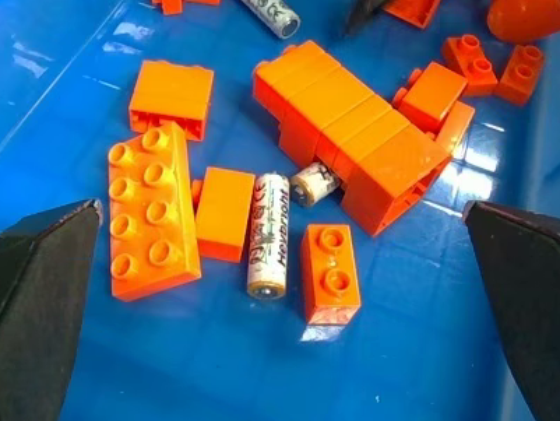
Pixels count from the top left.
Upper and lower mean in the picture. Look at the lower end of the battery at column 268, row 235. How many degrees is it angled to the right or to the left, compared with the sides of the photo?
2° to the left

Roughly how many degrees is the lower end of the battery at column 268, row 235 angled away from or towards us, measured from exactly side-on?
28° towards us

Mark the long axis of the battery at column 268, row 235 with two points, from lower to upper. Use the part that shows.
column 266, row 298 and column 270, row 173

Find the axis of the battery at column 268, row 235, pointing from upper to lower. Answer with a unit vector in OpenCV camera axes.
x=-0.02, y=0.86, z=-0.51

